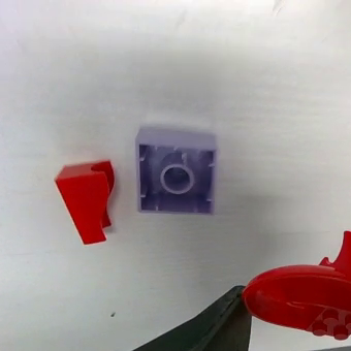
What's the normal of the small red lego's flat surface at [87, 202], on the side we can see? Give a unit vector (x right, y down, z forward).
(-0.06, 0.36, -0.93)
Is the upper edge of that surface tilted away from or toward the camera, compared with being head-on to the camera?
toward the camera
